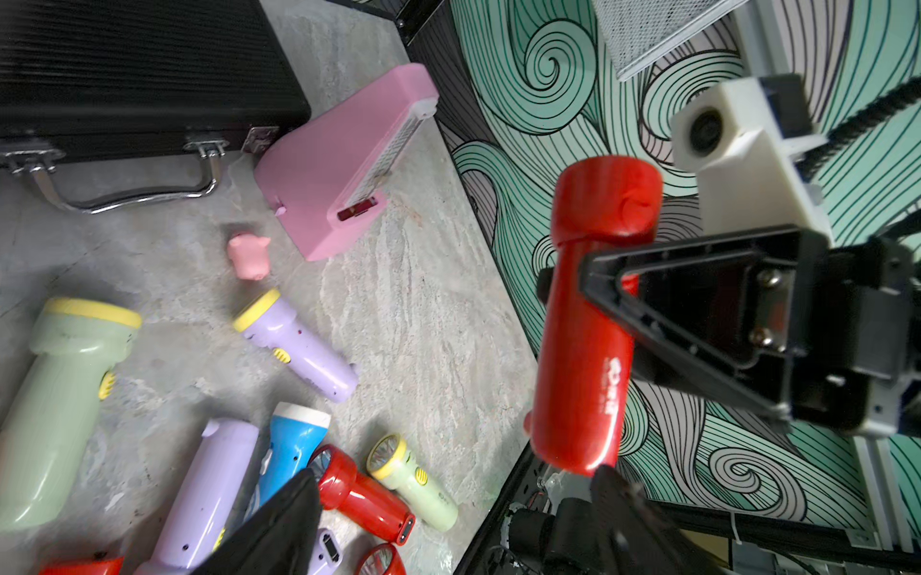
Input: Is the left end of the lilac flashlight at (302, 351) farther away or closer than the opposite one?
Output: closer
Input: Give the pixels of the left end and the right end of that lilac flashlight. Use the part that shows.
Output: (248, 305) and (351, 394)
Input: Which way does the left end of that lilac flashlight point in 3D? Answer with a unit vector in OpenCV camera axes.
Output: x=-0.55, y=-0.71, z=-0.45
